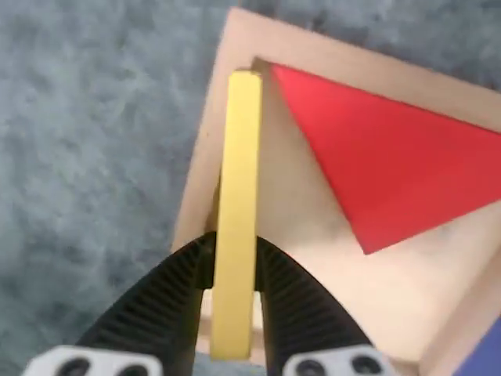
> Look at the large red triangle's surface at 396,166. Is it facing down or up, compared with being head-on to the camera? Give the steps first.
Normal (right, down, forward): (-0.07, 0.44, -0.90)
Result: down
